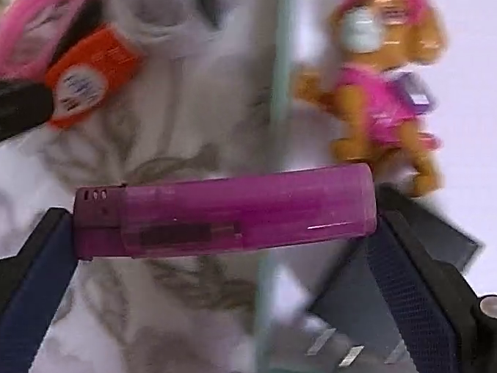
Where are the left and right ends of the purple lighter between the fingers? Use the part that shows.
(72, 224) and (375, 200)

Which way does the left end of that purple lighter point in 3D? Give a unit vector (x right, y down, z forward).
(-1.00, 0.09, -0.02)

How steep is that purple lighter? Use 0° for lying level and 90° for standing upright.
9°

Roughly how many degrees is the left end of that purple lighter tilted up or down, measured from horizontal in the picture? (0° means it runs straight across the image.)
Down by 5°

